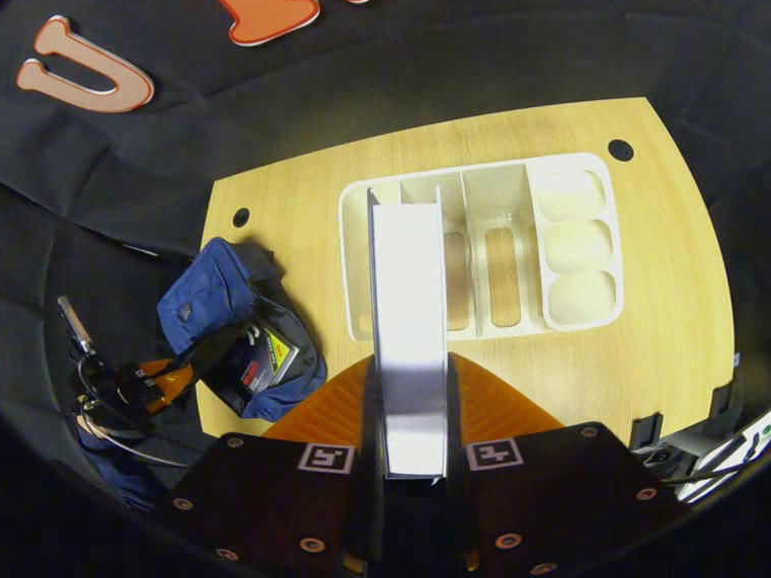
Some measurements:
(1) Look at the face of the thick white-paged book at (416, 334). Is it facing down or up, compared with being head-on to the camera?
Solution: Down
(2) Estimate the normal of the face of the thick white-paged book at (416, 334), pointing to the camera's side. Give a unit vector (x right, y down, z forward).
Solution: [-0.06, 0.11, -0.99]
